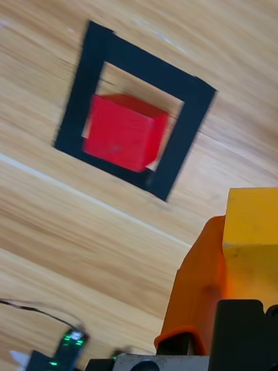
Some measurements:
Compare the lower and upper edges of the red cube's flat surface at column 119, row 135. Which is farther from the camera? The lower edge
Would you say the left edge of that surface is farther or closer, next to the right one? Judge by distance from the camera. Farther
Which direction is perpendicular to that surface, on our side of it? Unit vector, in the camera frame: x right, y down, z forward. [-0.38, 0.29, -0.88]
